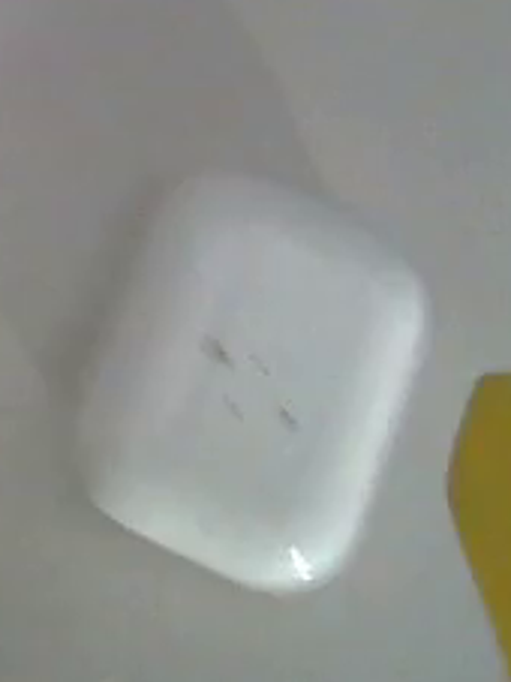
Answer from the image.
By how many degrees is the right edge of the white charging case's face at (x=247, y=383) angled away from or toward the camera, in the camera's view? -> 9° away.
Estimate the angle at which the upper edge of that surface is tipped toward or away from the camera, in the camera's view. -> 4° away.
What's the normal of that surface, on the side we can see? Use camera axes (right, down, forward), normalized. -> [0.16, -0.10, -0.98]
